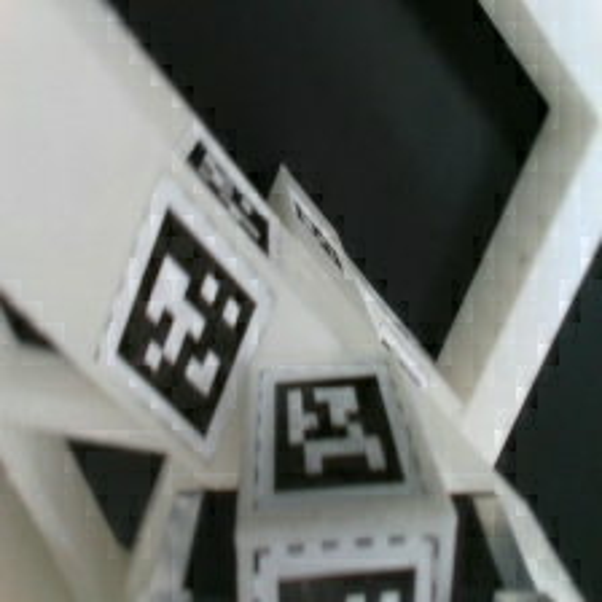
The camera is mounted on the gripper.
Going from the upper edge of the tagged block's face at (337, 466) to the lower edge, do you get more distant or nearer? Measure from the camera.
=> nearer
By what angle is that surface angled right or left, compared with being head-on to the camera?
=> right by 3 deg
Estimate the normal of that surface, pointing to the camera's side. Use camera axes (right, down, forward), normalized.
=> [-0.01, -0.92, -0.38]
